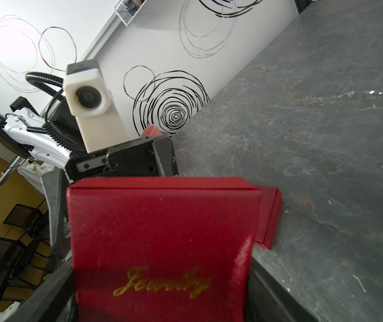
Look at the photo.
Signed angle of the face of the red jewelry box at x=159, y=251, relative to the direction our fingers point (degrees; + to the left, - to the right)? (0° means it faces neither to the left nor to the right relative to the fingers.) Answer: 0
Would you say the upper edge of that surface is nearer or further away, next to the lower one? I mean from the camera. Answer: Nearer.
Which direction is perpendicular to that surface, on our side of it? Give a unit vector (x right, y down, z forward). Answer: x=0.17, y=0.15, z=-0.97
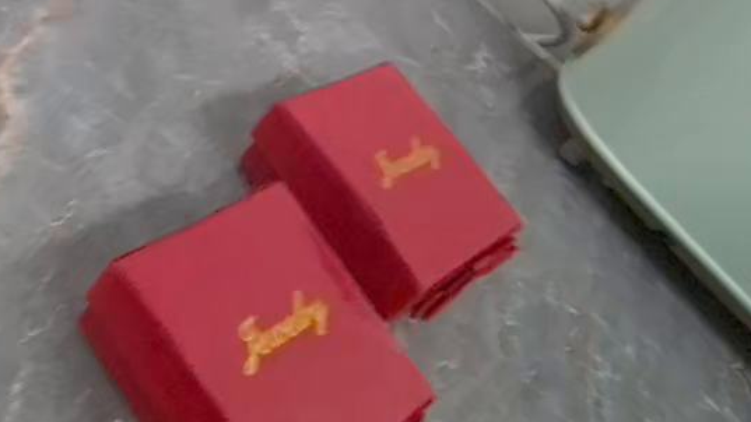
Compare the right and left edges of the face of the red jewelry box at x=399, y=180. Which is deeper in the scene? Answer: Right.
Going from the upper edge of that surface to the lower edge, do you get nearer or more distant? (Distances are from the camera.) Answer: Nearer.
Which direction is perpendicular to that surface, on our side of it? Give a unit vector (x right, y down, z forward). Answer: x=0.62, y=-0.55, z=-0.56
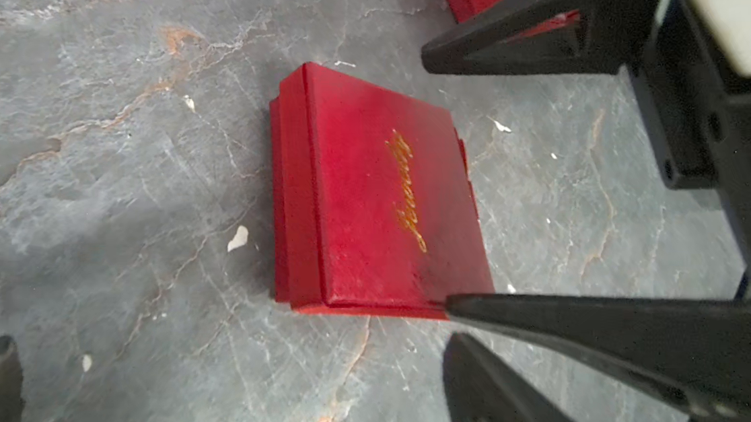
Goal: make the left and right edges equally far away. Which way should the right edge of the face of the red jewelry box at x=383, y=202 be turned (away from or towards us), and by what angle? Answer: Turn it 47 deg towards us.
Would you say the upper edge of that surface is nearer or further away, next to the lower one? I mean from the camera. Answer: Further away.
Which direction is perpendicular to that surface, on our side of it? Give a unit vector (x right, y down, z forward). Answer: x=0.70, y=-0.26, z=-0.67
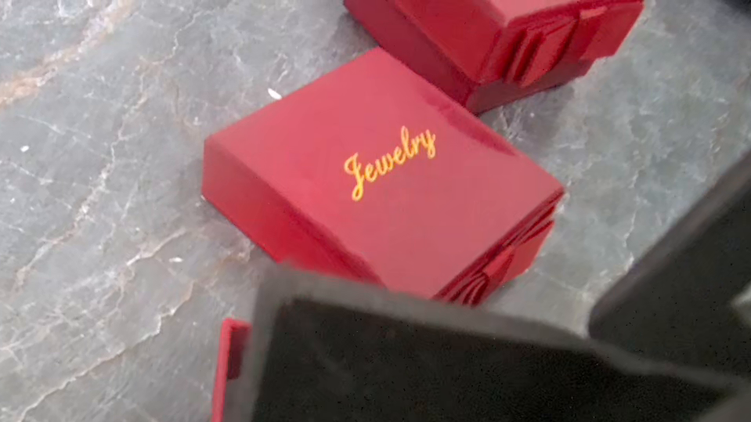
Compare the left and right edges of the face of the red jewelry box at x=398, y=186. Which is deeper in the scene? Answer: Right.
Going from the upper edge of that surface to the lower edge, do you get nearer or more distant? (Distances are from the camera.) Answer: Nearer.
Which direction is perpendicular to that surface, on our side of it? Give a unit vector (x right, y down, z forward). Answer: x=0.30, y=-0.74, z=-0.60
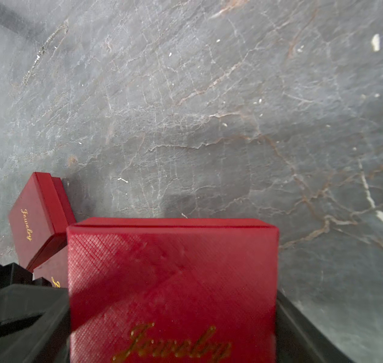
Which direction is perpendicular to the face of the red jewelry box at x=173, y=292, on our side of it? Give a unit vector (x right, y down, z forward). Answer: x=0.08, y=-0.04, z=-1.00
